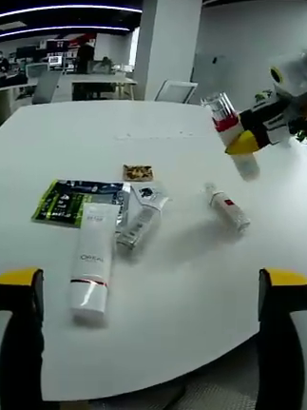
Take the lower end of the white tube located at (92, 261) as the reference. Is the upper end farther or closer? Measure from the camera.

farther

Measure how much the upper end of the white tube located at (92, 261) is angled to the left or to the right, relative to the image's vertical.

right by 8°

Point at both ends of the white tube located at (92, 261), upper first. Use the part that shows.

(102, 203) and (85, 319)

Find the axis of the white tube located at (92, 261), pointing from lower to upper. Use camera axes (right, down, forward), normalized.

(-0.10, -0.58, 0.81)

